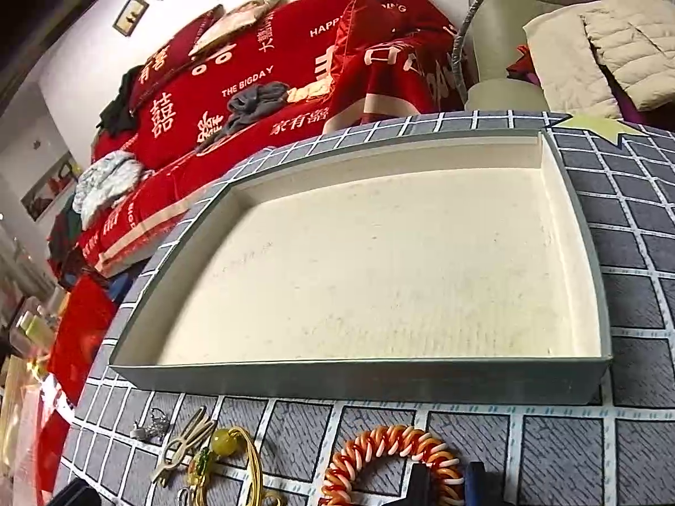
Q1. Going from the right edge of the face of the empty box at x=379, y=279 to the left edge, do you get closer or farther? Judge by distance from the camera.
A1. Farther.

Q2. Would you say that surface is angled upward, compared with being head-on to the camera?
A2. Yes.

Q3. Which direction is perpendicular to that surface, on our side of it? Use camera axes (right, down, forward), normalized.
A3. x=-0.35, y=-0.74, z=-0.57

